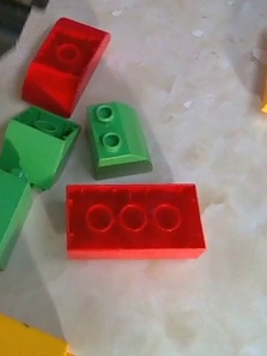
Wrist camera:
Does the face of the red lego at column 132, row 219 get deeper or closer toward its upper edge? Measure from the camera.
deeper
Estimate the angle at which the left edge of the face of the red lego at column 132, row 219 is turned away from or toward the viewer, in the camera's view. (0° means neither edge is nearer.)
6 degrees toward
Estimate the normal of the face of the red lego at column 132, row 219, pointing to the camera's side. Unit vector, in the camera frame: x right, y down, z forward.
x=0.10, y=-0.37, z=-0.92
